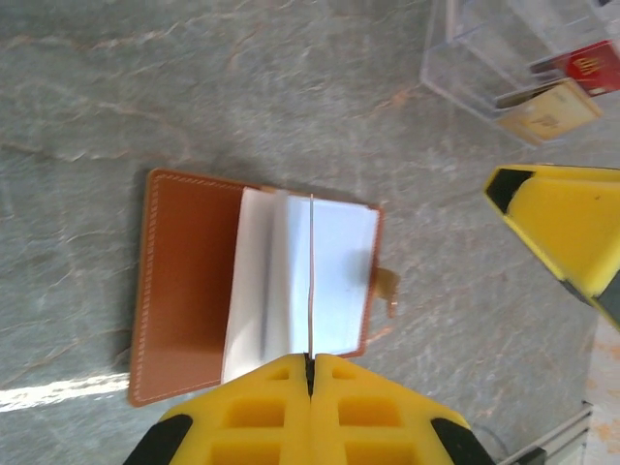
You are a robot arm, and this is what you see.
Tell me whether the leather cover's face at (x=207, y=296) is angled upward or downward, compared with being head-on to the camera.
Downward.

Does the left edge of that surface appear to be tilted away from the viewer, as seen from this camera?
No.

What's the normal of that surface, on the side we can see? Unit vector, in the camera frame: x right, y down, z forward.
[0.62, 0.15, -0.77]

